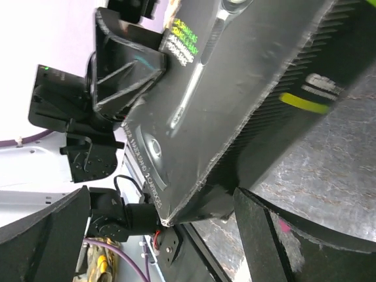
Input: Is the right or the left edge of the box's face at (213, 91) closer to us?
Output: the right edge
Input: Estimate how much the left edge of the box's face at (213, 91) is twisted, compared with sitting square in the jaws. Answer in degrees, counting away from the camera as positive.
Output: 56
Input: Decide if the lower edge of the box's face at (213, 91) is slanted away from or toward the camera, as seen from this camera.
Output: toward
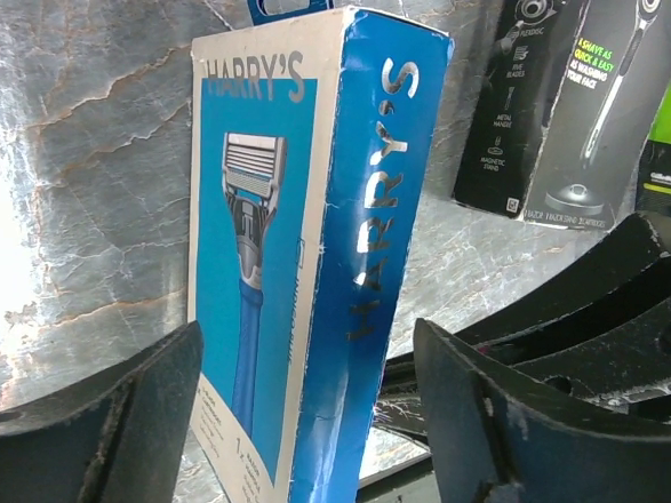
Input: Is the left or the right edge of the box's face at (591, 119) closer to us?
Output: the left edge
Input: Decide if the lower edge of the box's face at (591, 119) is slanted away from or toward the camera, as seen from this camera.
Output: away
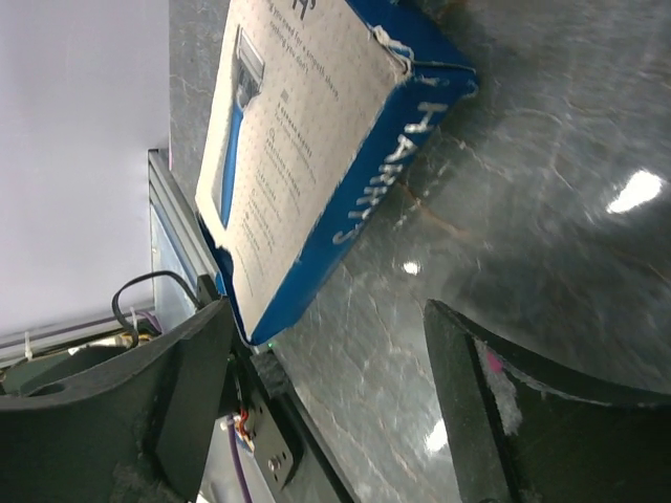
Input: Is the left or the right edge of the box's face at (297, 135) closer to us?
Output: the right edge
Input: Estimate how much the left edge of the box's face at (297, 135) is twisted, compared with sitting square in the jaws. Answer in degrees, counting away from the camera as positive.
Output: 55
